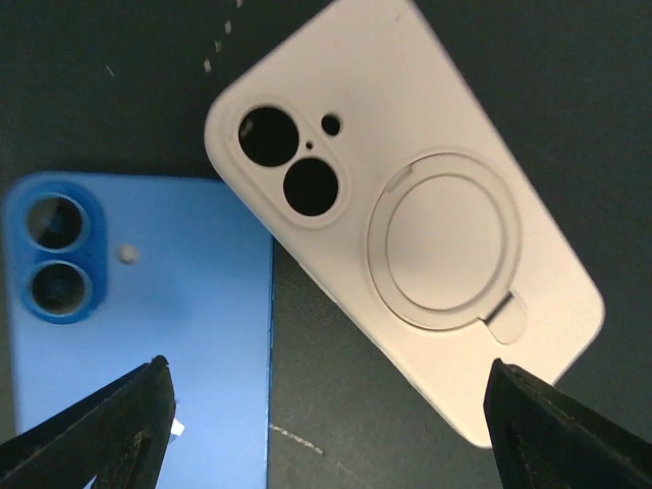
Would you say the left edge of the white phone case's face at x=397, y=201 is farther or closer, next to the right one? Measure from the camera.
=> Closer.
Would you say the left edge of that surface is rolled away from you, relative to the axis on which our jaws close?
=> No.
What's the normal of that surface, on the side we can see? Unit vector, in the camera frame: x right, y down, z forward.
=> [0.32, 0.10, -0.94]
